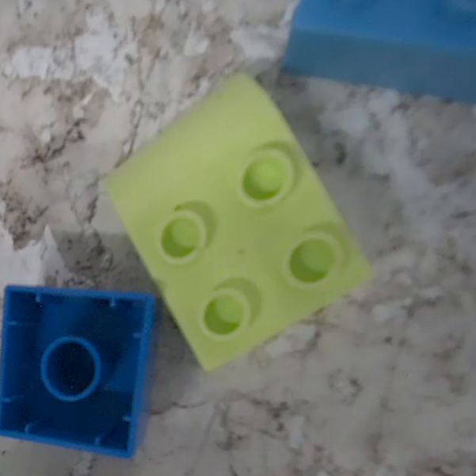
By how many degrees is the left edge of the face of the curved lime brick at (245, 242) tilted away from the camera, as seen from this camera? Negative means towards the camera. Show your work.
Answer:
Normal (right, down, forward): x=0.00, y=-0.14, z=-0.99
Result: -1
